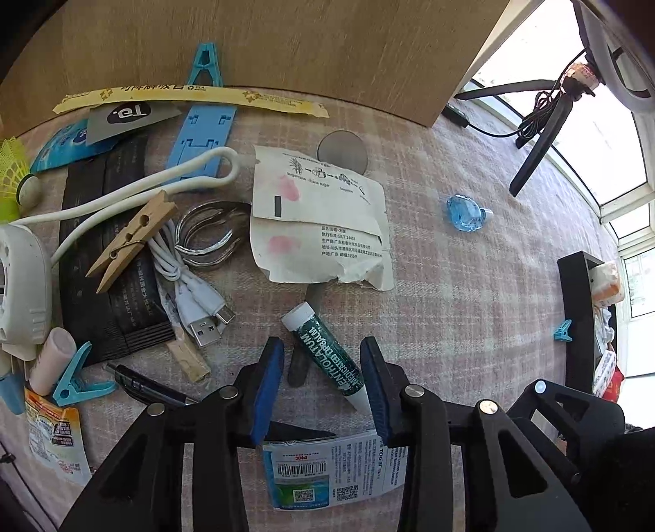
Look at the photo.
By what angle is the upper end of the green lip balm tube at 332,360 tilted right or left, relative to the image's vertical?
Left by 37 degrees
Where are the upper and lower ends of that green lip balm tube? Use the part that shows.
294,307 and 372,411
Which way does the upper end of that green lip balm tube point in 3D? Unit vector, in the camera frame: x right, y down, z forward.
[-0.55, -0.83, -0.05]
